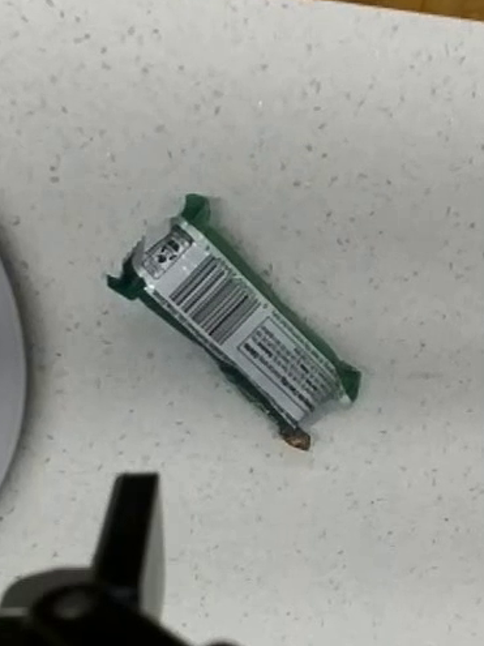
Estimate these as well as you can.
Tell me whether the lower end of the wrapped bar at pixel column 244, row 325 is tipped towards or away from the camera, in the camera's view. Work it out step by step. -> Ends: lower column 336, row 420; upper column 150, row 229
Axis, upper to lower (right, down, forward): x=0.63, y=0.64, z=0.44
Result: away from the camera
